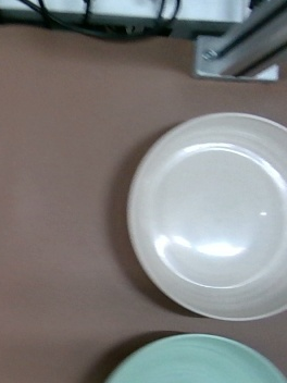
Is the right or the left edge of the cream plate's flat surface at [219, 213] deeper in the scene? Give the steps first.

Normal (right, down, forward): [0.43, -0.16, -0.89]
Result: Right

